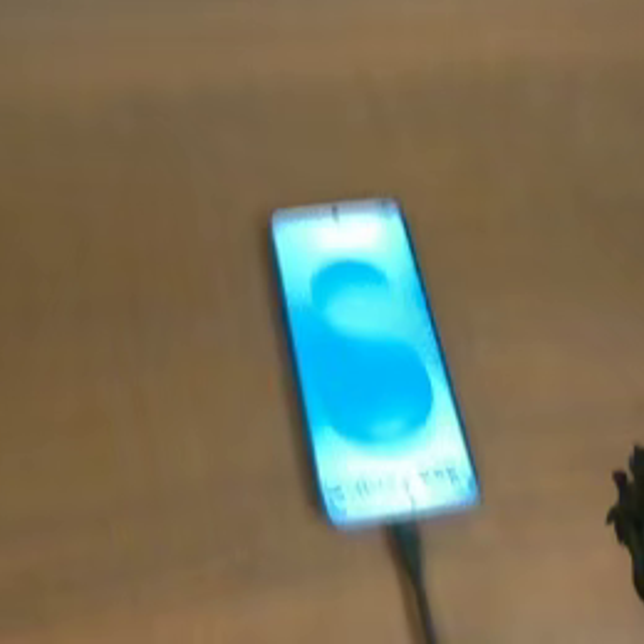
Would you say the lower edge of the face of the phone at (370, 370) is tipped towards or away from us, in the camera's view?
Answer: towards us
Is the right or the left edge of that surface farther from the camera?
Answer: the right edge
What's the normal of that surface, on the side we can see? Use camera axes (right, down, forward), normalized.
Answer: x=0.13, y=-0.38, z=-0.92
